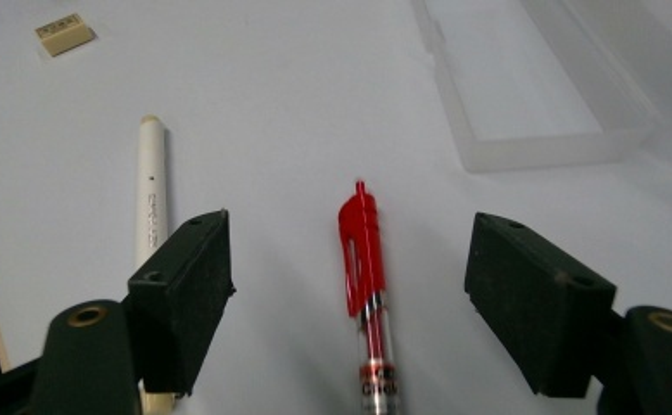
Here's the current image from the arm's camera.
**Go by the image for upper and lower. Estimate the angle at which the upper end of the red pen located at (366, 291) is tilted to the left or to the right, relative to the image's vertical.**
7 degrees left

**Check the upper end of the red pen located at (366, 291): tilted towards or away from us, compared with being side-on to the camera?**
Away

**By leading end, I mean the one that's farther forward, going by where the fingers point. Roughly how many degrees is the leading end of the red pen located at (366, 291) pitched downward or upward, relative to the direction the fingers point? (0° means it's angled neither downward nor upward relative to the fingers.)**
37 degrees up

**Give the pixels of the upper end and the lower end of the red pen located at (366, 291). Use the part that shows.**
(354, 182) and (381, 414)

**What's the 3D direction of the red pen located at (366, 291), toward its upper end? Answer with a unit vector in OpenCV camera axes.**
(-0.07, -0.82, 0.57)

